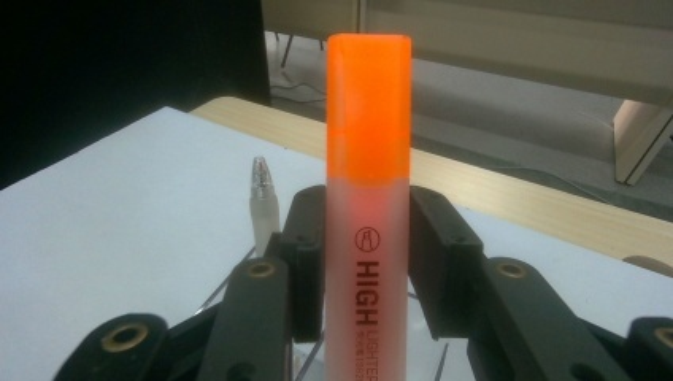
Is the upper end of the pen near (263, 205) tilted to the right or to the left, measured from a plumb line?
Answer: To the right
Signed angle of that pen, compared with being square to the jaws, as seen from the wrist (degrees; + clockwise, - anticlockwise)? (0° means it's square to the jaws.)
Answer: -1
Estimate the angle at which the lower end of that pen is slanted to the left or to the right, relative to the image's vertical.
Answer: To the right by 2 deg
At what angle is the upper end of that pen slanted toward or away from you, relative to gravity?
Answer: Away from me by 30 deg
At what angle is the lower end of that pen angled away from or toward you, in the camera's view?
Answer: Away from me by 12 deg
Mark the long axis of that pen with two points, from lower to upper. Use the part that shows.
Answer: (265, 256) and (261, 156)
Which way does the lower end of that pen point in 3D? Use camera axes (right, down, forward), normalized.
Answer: (0.00, 0.99, 0.16)
